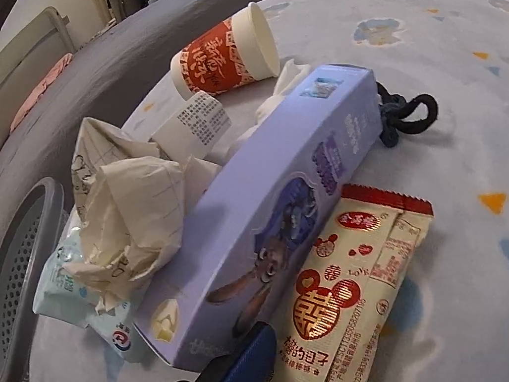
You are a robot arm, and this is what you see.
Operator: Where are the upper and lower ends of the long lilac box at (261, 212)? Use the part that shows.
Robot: (373, 73) and (175, 367)
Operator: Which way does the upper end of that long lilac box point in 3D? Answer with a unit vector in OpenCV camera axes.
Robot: (0.57, -0.76, 0.33)
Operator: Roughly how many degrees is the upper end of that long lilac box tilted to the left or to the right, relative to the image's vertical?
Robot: 34 degrees right
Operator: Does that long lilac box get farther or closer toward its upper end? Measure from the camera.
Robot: farther
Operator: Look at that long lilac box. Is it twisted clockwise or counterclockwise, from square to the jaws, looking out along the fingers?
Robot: CW
